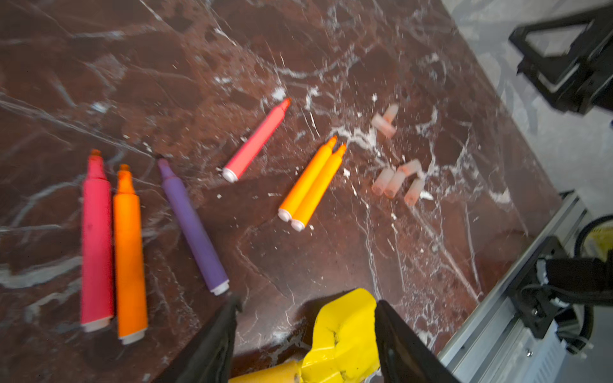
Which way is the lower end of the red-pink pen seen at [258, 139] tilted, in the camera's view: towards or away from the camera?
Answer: Towards.
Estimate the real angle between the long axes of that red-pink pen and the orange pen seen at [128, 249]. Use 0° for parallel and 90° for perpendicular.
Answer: 44°.
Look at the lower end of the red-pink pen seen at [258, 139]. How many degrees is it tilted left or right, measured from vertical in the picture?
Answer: 38° left.
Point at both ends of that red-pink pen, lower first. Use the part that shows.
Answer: [227, 180] and [290, 98]
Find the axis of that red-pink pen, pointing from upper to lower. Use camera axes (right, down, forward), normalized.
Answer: [-0.44, 0.77, -0.46]
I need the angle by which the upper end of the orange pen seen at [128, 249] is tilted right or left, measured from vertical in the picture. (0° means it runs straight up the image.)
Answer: 3° left.
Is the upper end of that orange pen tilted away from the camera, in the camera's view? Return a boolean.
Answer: True
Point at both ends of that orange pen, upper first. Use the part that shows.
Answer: [124, 164] and [133, 342]
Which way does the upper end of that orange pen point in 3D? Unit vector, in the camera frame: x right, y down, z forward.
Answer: [-0.26, -0.93, 0.25]
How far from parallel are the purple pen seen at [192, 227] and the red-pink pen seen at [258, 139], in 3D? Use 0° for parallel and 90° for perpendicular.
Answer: 61°.
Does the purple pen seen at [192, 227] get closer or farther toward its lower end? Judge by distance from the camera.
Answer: Closer.
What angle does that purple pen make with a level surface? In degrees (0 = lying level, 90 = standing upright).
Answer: 0°.
